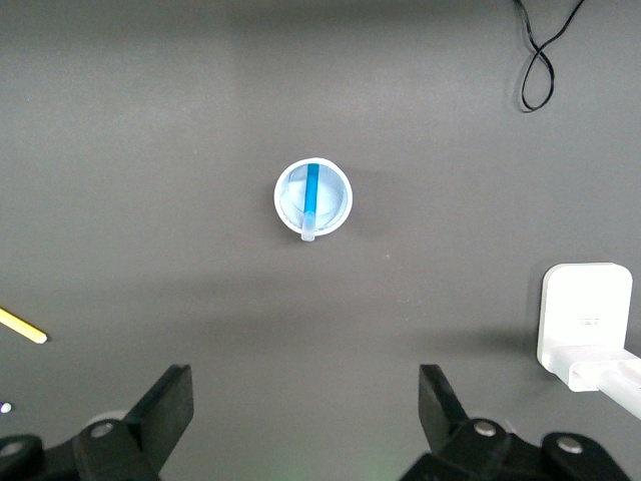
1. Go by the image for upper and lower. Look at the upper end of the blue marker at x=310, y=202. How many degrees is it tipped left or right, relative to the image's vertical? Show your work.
Ends: upper x=313, y=163; lower x=308, y=241
Result: right by 4 degrees
